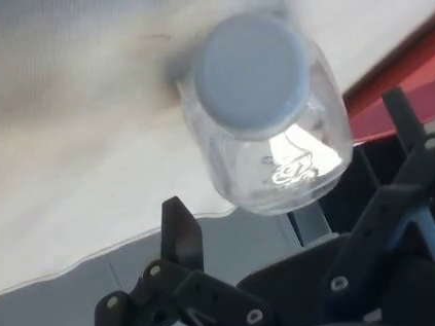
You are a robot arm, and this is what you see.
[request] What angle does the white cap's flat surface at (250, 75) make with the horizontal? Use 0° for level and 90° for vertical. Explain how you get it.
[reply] Normal (right, down, forward): (-0.03, -0.09, -1.00)
Up: (0.41, 0.90, -0.17)
Result: 86 deg
